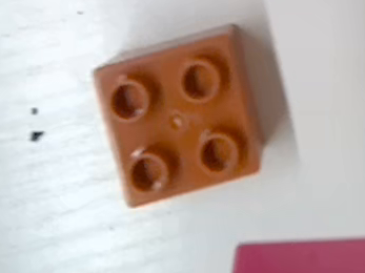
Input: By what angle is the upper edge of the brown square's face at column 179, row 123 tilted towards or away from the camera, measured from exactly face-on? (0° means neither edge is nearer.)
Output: towards by 15 deg
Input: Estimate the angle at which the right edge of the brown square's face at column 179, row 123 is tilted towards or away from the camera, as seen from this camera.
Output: towards by 7 deg
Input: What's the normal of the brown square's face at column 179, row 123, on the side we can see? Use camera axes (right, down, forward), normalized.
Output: x=-0.11, y=0.27, z=-0.96
